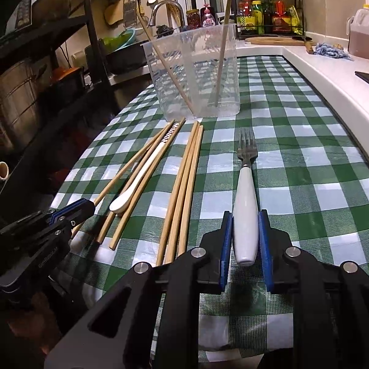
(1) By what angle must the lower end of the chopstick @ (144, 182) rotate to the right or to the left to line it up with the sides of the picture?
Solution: Turn it right by 30 deg.
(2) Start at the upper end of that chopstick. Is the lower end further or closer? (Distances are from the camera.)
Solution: Closer.
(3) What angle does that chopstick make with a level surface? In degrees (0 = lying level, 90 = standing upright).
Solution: 0 deg.
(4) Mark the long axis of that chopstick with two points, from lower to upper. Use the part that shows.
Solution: (111, 249) and (184, 120)
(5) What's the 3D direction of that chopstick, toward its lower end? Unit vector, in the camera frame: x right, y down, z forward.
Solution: (-0.33, 0.75, -0.57)
